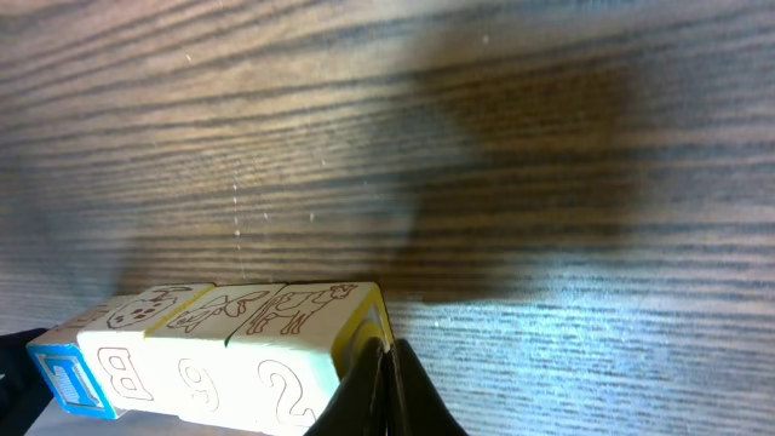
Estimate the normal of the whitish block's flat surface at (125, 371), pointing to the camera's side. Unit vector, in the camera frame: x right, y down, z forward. (-0.32, 0.31, -0.90)
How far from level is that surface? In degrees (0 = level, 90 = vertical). 3°.
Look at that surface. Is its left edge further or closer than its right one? Further.
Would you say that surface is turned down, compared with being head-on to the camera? Yep.
